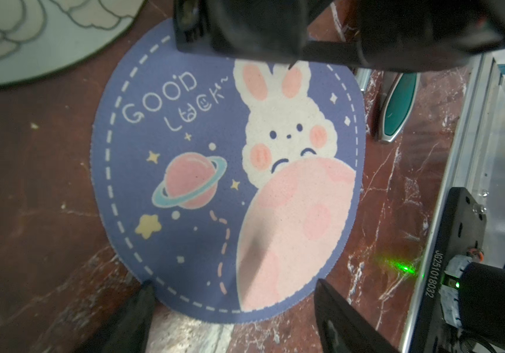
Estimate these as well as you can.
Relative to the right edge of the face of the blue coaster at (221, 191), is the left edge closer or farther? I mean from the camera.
Closer.
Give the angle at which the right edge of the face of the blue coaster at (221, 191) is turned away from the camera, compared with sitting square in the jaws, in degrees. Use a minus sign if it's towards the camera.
23
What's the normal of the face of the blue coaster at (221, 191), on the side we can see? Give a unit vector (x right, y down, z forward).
(0.47, -0.02, -0.88)
